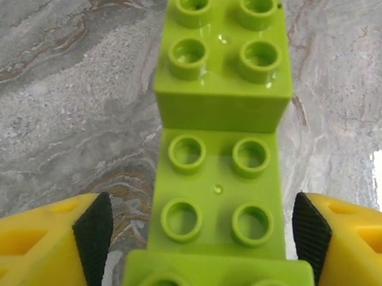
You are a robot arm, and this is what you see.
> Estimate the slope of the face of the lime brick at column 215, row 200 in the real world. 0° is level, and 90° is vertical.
1°.
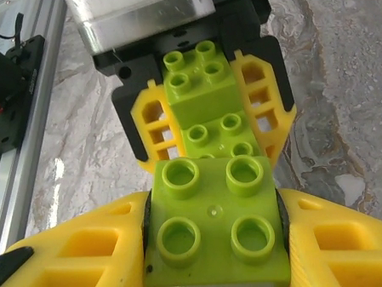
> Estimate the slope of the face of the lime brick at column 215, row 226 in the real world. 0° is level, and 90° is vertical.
20°.
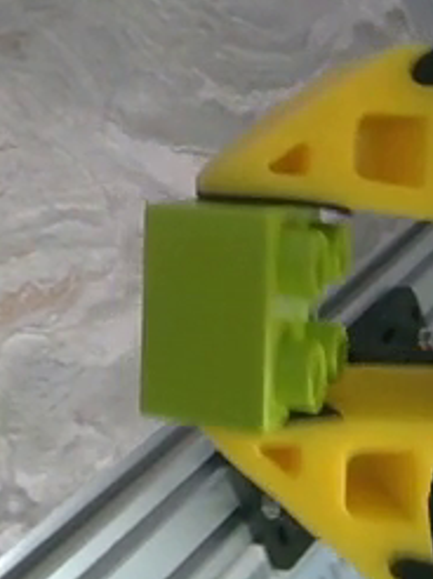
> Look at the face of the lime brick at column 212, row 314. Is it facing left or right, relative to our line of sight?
Left.
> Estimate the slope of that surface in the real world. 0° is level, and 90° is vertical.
68°.
